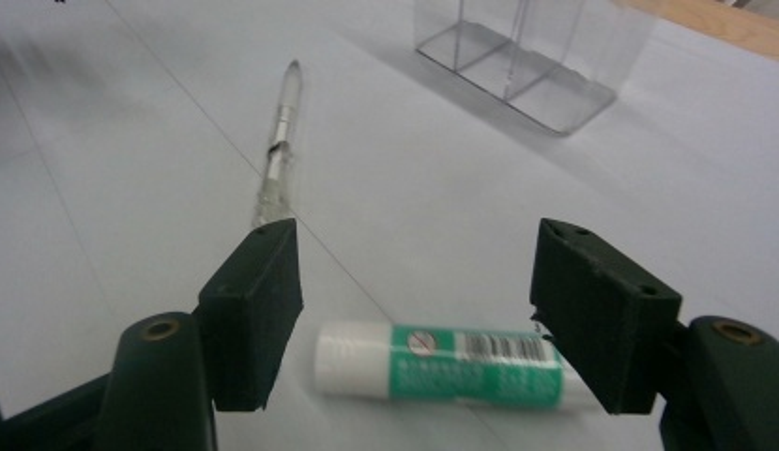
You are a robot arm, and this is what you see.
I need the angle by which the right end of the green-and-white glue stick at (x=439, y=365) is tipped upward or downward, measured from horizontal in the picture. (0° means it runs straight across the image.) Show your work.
Ends: right (x=576, y=371); left (x=313, y=358)
Result: 3° down
